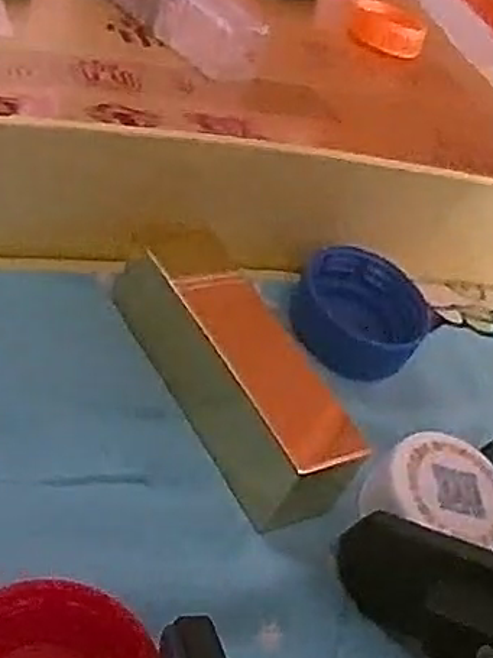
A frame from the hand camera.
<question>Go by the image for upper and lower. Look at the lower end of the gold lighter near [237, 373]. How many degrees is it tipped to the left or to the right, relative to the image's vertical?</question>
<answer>33 degrees right</answer>
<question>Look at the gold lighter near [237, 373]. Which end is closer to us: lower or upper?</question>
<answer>lower</answer>
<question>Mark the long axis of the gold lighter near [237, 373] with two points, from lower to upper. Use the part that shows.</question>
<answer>[323, 511] and [147, 238]</answer>
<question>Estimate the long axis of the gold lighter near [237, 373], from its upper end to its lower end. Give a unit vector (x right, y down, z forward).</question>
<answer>[0.49, 0.72, -0.49]</answer>
